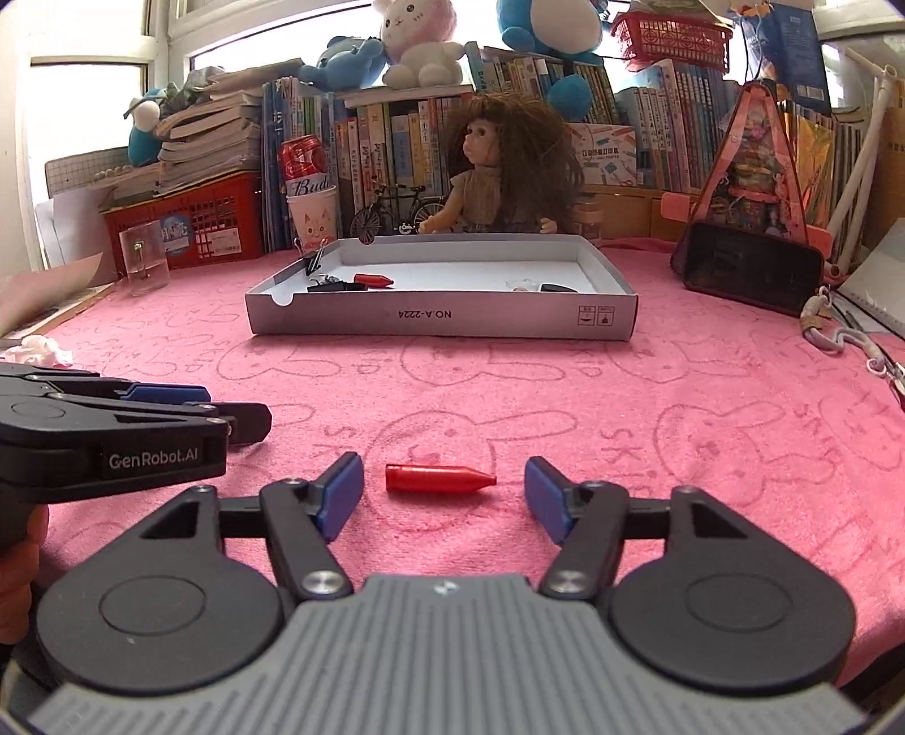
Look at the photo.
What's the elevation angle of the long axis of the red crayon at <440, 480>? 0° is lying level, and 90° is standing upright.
1 degree
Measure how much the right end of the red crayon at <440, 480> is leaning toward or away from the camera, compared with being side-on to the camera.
8 degrees toward the camera
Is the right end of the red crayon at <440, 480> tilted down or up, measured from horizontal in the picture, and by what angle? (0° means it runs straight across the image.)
2 degrees down
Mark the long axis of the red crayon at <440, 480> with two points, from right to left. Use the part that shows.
<496, 481> and <385, 477>
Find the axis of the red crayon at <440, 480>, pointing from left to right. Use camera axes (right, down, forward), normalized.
x=0.99, y=0.00, z=-0.11
